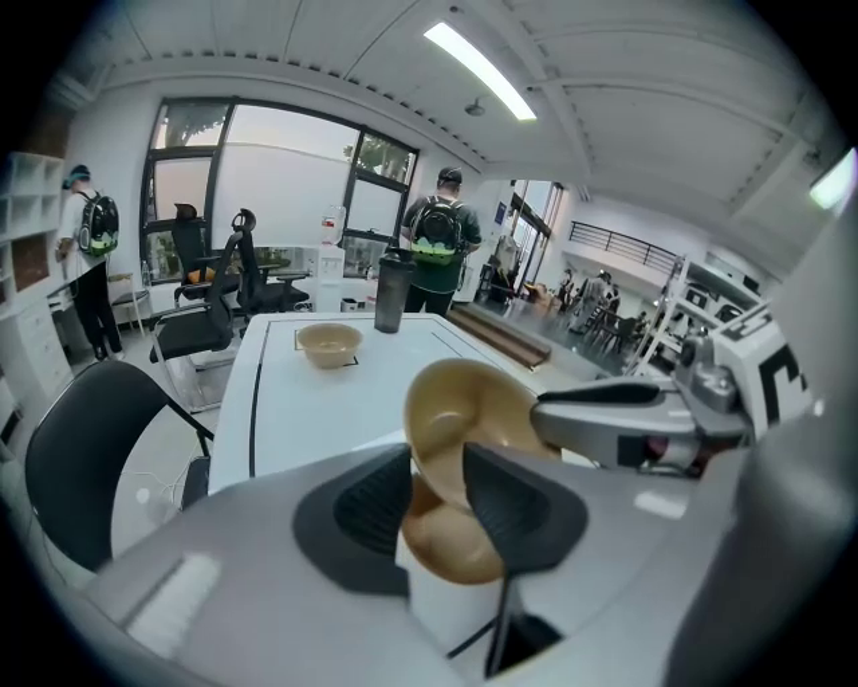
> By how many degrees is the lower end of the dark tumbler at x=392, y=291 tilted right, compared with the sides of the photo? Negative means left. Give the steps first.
Ends: lower x=385, y=332; upper x=400, y=248
Result: -10
